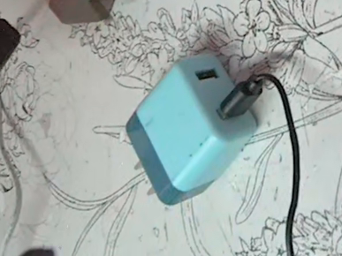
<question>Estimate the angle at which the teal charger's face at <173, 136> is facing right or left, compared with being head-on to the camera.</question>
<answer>47° left</answer>
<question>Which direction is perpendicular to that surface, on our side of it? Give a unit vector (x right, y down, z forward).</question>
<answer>[-0.72, 0.16, -0.67]</answer>
